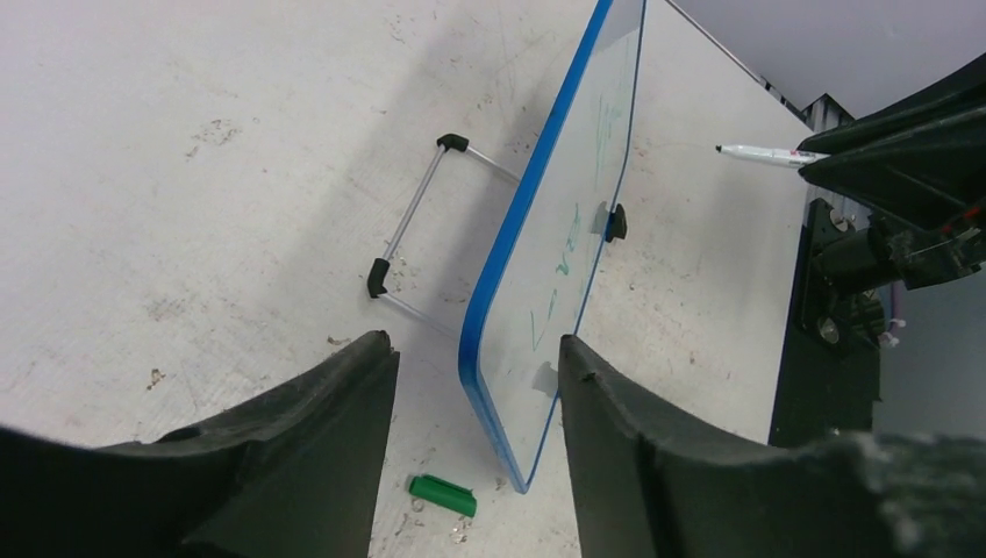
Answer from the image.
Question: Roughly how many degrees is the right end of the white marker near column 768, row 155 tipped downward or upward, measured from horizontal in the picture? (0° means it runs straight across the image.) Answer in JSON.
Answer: {"direction": "down", "degrees": 7}

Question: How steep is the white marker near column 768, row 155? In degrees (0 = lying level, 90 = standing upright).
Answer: 24 deg

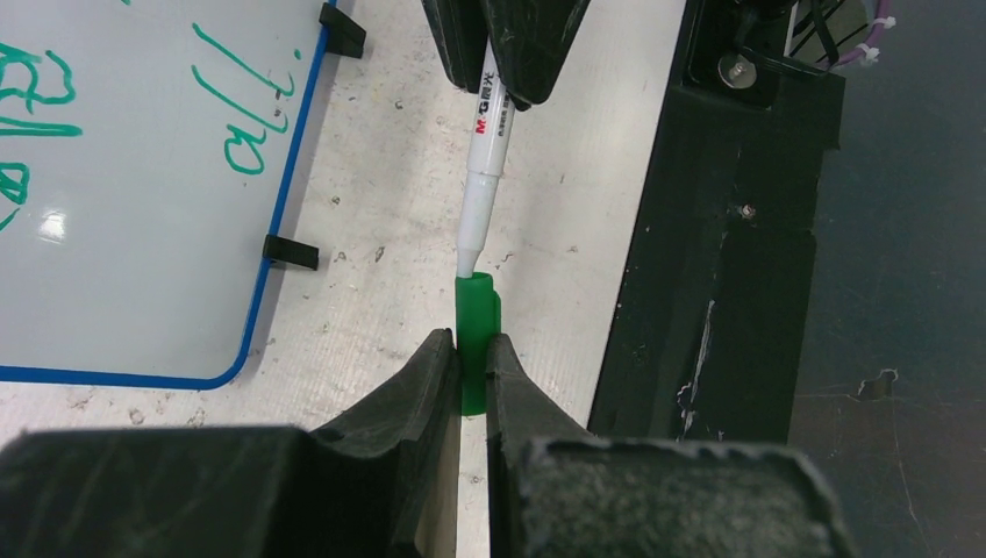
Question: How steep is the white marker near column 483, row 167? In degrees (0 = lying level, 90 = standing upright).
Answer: 29 deg

